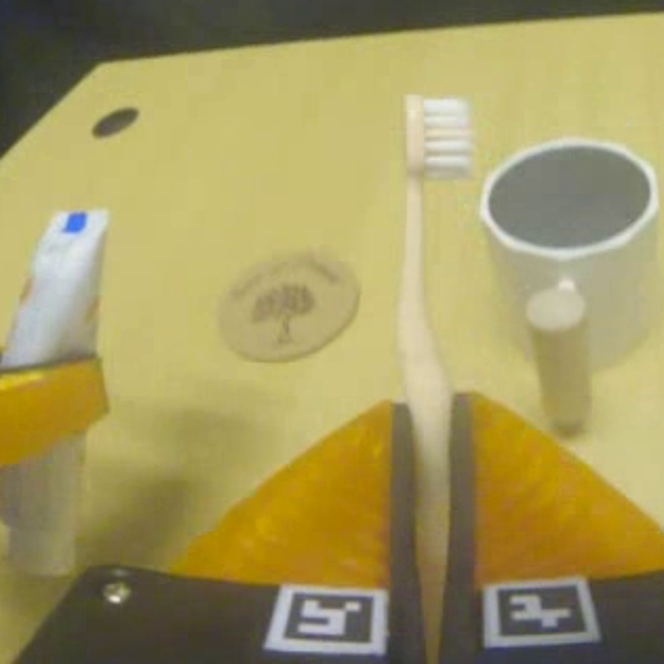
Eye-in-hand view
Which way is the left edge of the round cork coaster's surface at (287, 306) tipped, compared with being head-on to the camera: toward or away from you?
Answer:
away from me
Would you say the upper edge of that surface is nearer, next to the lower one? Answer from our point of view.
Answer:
no
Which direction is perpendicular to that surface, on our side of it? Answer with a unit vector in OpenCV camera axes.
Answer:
(-0.28, -0.58, -0.77)
